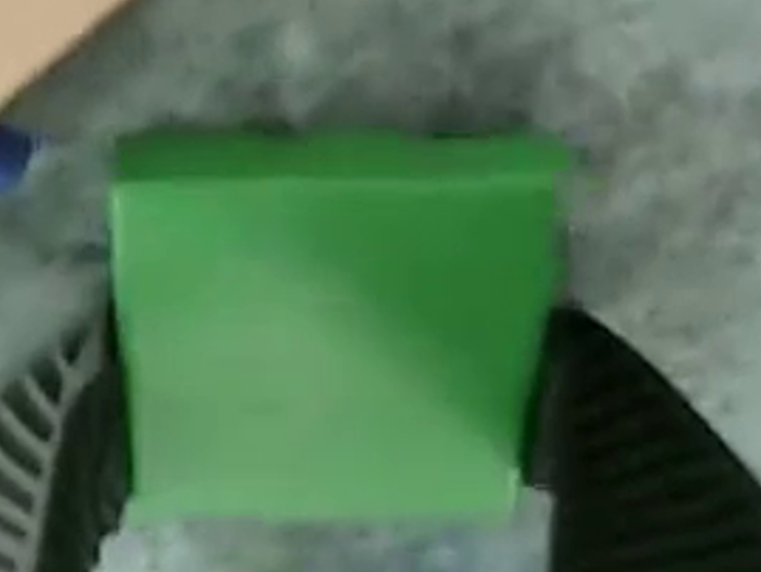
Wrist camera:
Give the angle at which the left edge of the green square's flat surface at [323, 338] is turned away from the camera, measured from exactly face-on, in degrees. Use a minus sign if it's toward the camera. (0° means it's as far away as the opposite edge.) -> -5
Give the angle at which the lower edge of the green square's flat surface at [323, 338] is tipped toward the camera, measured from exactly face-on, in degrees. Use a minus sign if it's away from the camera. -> -38
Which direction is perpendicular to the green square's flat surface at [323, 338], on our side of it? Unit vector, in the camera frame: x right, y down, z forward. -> x=0.10, y=0.58, z=-0.81
